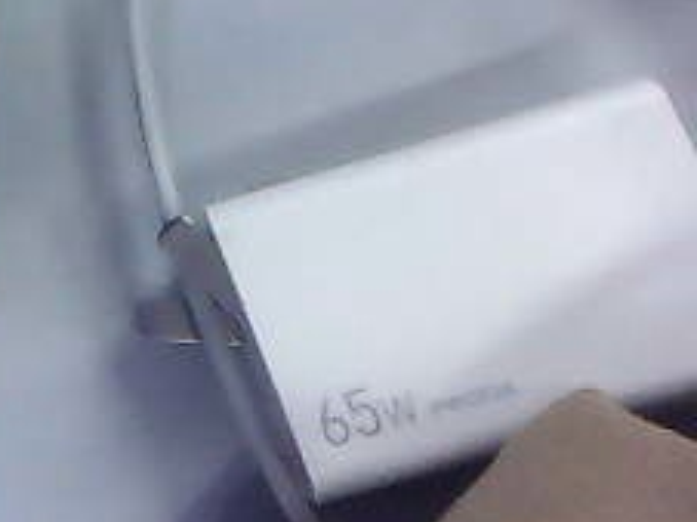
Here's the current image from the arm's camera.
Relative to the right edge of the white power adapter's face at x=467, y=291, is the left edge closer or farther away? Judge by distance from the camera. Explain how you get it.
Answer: Normal (right, down, forward): (0.13, -0.12, -0.98)
Result: closer
